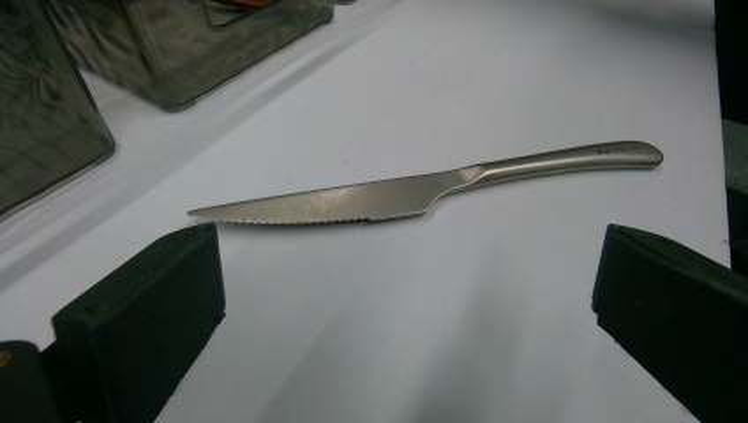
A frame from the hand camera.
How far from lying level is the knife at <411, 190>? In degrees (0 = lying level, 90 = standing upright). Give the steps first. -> Ends: right <661, 147>; left <190, 228>
Axis, left to right (right, down, forward): x=0.96, y=-0.17, z=0.24
Up: x=0.06, y=-0.65, z=-0.76
Result: 0 degrees
